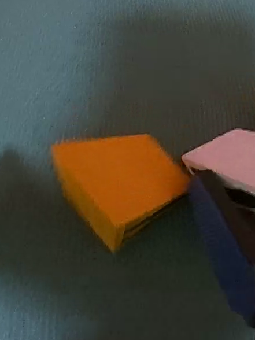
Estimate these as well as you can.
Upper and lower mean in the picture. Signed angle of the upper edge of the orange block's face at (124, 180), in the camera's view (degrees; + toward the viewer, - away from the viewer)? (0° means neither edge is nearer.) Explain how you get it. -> Normal (right, down, forward): (0.27, -0.69, -0.68)
Result: -44
